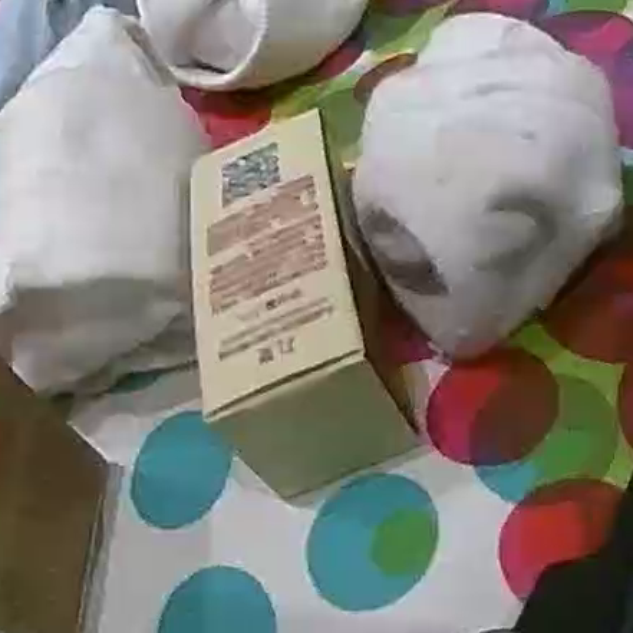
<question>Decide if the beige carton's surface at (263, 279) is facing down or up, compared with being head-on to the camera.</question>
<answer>up</answer>
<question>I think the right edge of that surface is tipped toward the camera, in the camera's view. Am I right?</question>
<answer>yes</answer>
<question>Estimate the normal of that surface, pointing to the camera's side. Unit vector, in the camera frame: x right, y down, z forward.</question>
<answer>(-0.41, -0.56, -0.72)</answer>
